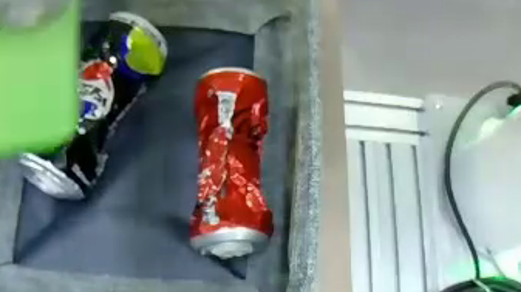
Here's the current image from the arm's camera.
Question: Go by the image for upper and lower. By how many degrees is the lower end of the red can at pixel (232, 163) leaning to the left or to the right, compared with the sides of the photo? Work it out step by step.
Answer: Ends: lower (231, 258); upper (233, 68)
Result: Left by 1°.

